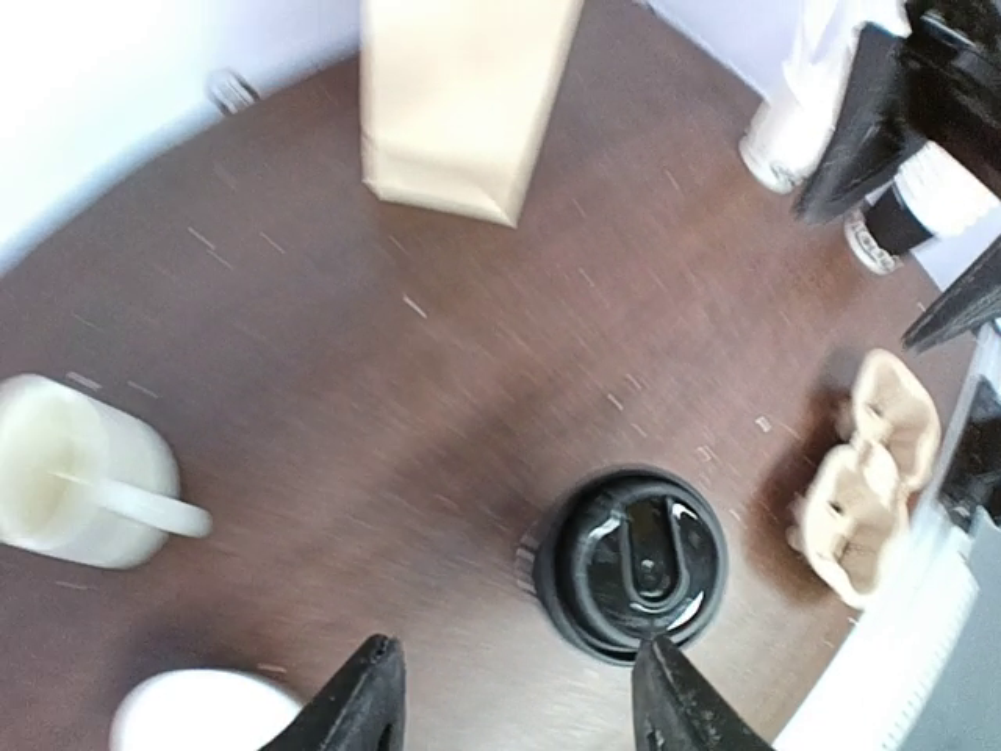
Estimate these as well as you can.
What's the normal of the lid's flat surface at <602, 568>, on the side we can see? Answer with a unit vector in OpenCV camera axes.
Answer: (0.20, -0.33, -0.92)
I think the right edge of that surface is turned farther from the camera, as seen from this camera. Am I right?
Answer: Yes.
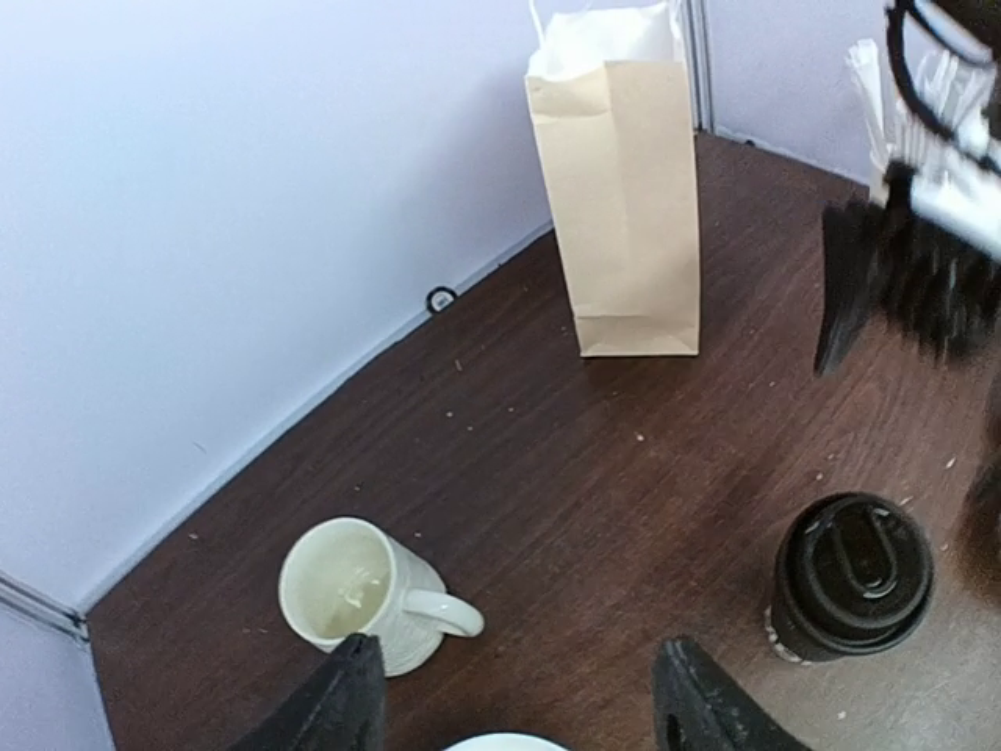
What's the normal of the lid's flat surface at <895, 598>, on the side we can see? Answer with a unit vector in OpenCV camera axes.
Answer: (-0.24, -0.64, -0.73)
